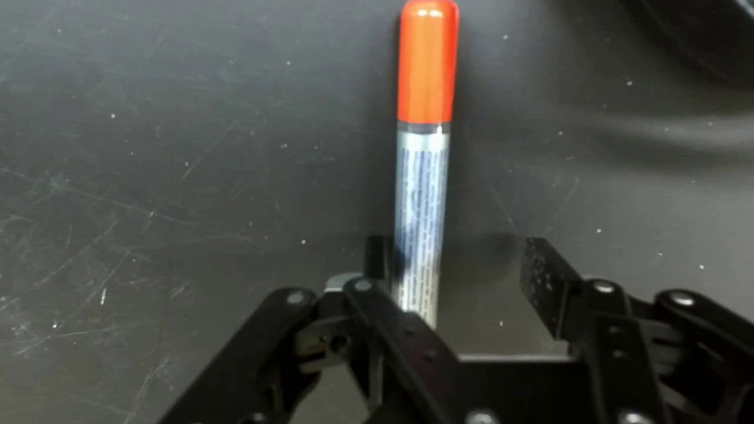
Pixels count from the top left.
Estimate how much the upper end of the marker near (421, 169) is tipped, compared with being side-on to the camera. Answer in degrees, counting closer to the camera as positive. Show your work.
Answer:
Ends: upper (430, 0); lower (413, 325)
Axis, lower to upper (right, down, forward): [0.01, -0.91, -0.41]
Result: 21
